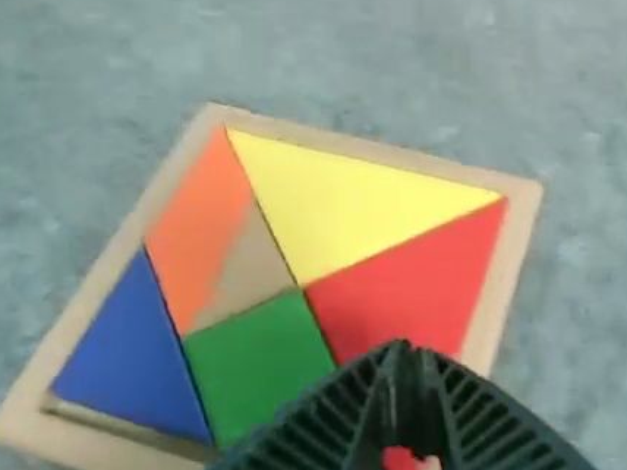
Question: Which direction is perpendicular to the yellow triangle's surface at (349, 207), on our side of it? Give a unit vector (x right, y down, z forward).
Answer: (-0.15, -0.57, -0.81)

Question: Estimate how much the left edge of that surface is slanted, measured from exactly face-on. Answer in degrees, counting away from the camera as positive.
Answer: 8

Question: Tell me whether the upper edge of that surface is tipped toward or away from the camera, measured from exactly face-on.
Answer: away

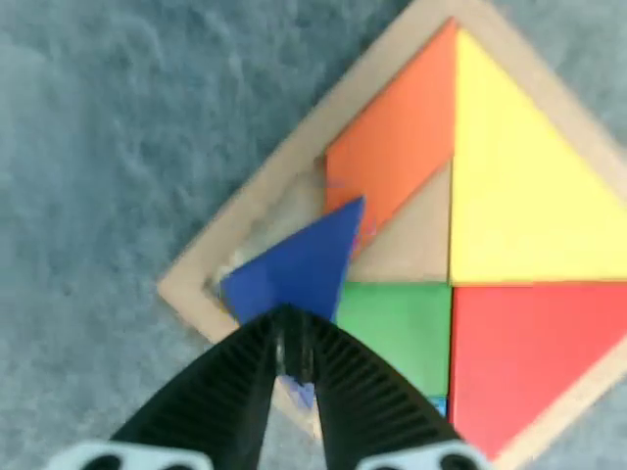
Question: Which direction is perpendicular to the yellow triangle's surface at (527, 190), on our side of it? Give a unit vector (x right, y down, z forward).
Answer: (0.00, 0.13, -0.99)

